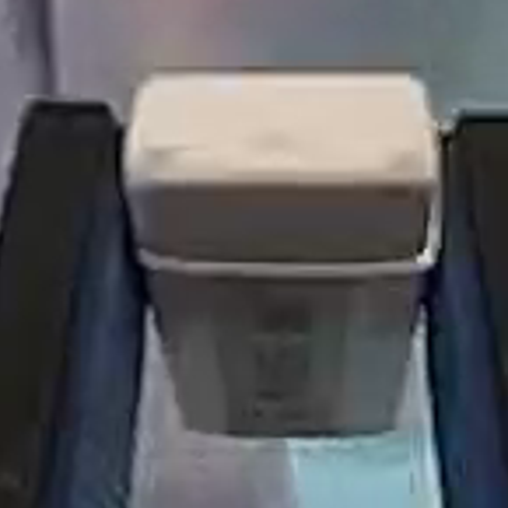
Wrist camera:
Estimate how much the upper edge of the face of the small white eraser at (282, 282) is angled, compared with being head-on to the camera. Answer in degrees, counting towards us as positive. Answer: 56
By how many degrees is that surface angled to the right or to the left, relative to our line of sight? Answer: 0 degrees
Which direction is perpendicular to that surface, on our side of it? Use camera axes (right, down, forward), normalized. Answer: [0.00, 0.82, -0.58]
